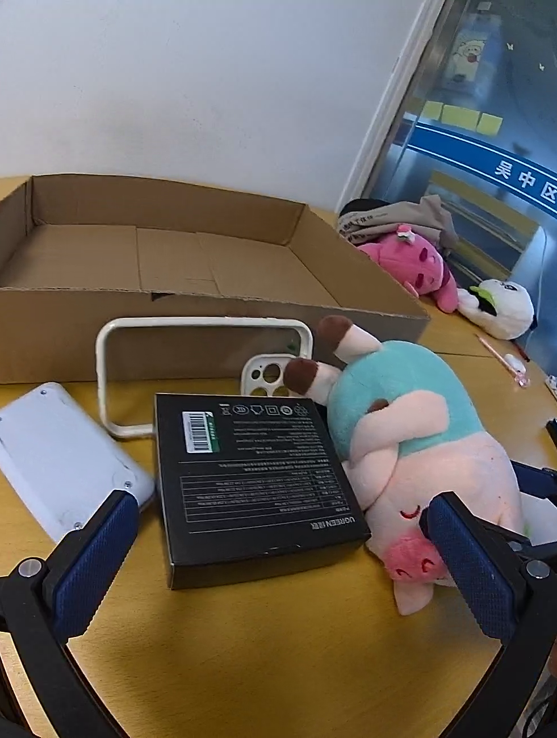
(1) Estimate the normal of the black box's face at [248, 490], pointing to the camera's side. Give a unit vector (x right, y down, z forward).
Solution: [0.30, -0.75, -0.59]
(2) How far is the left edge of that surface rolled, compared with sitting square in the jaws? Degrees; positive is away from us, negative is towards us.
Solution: -17
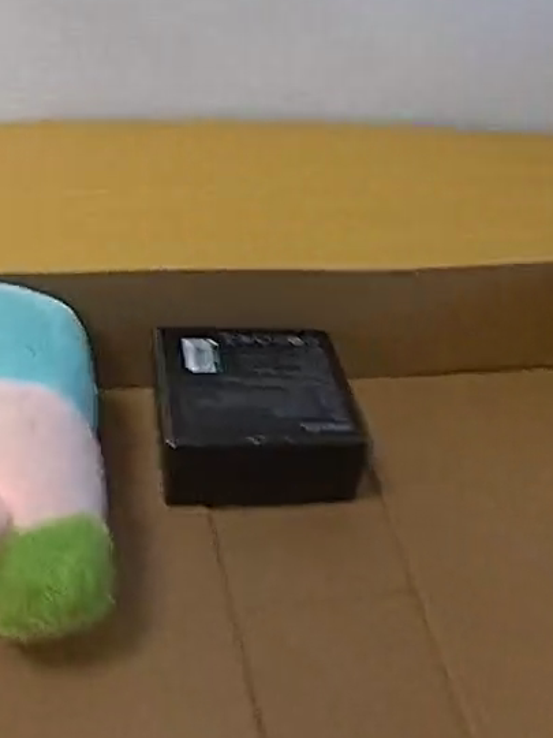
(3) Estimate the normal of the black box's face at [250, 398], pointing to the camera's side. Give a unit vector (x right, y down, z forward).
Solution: [0.14, -0.79, -0.60]
